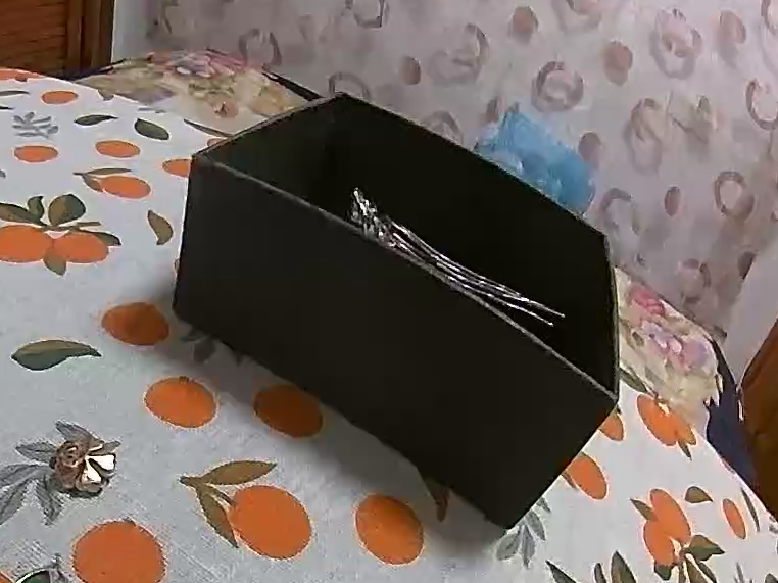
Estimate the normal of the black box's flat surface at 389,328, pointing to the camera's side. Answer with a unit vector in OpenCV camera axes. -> x=-0.30, y=0.41, z=-0.86
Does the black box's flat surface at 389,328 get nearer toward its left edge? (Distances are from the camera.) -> nope
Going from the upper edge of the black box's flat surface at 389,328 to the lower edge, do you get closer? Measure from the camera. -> nope
